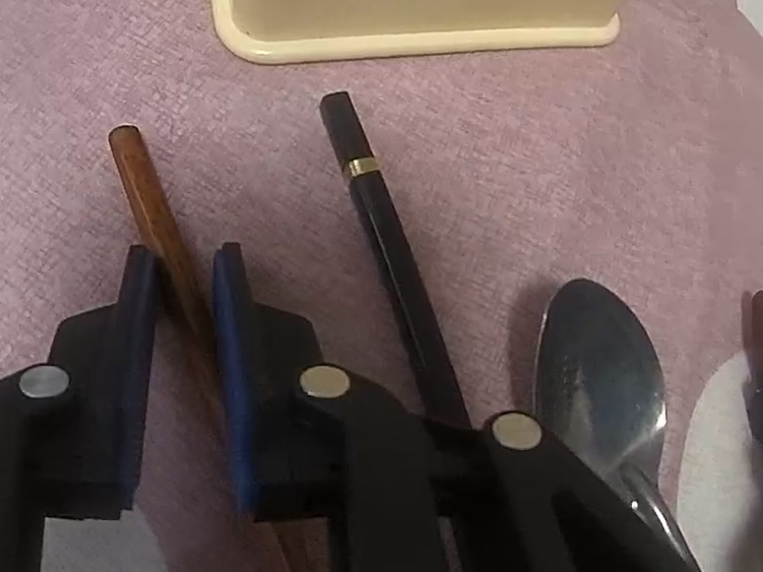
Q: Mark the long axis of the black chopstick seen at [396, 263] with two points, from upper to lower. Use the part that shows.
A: [330, 93] and [452, 434]
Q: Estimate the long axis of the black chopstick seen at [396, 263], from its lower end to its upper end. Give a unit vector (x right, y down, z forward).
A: (-0.33, -0.92, 0.20)
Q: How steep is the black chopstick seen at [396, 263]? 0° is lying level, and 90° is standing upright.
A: 2 deg
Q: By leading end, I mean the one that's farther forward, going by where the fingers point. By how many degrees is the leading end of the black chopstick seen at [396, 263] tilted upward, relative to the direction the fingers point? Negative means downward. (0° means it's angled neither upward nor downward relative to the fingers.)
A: 41
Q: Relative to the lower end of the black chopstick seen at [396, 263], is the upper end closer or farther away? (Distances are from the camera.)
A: Farther away
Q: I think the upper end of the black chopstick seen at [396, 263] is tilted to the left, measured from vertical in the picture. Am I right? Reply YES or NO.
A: YES
